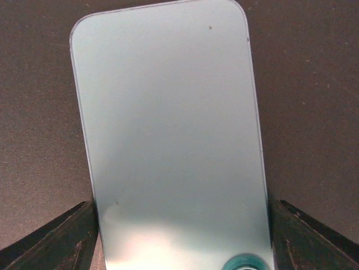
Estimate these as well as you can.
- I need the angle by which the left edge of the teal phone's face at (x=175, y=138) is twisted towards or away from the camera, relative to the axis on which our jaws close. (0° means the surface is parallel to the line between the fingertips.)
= towards by 1 degree
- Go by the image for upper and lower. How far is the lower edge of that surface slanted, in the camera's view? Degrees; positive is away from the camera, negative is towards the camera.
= 3
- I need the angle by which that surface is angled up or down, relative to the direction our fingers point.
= up by 24 degrees
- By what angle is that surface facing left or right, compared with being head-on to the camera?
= left by 1 degree
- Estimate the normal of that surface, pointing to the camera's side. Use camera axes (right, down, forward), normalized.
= x=0.00, y=0.03, z=-1.00
